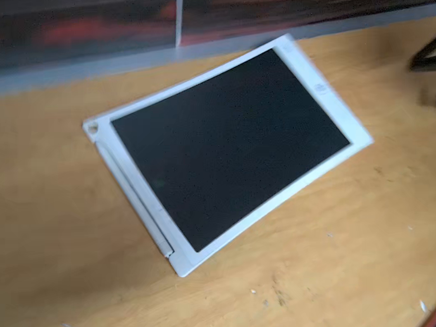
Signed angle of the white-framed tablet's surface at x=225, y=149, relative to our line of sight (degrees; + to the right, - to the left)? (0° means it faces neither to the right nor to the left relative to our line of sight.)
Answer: 13
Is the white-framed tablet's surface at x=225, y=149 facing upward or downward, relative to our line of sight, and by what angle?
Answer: up by 35°
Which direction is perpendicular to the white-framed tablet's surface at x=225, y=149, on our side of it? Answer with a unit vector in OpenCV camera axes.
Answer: x=0.17, y=-0.52, z=-0.84
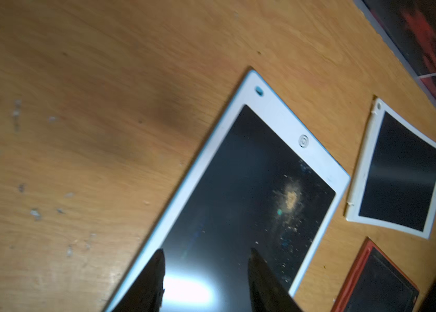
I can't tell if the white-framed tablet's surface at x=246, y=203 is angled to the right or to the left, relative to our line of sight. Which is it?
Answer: right
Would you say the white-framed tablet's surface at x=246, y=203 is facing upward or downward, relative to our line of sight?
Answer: down
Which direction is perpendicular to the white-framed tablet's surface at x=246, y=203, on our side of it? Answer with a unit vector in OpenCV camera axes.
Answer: x=0.44, y=0.08, z=-0.89
